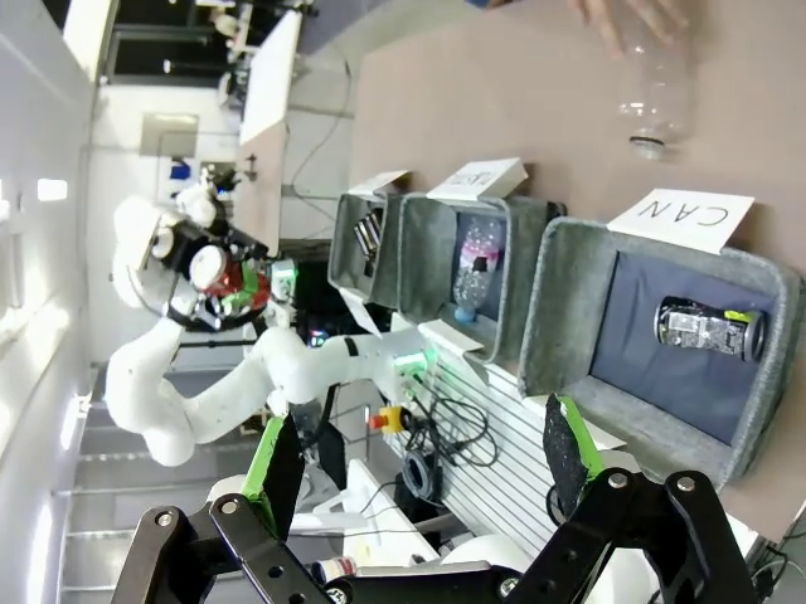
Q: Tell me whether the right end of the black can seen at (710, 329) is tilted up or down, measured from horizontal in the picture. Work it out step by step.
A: Ends: right (764, 340); left (655, 317)
Result: down
